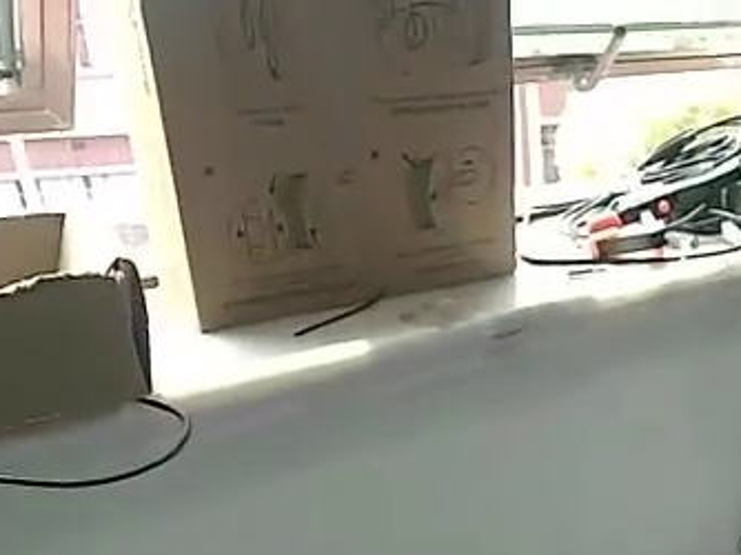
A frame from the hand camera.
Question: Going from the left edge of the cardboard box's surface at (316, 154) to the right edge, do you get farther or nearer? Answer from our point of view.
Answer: Farther.

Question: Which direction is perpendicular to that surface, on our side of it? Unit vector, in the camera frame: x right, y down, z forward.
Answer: (0.45, 0.19, -0.87)

